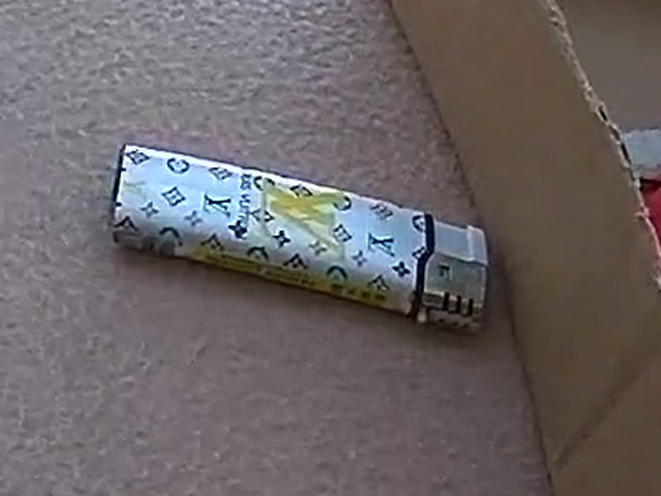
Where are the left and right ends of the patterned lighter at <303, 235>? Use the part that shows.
<114, 190> and <488, 290>

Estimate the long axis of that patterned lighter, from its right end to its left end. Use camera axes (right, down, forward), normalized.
[-0.97, -0.21, -0.13]

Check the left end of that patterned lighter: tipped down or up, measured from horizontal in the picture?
up

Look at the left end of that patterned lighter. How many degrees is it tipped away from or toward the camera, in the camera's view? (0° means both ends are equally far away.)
6° toward

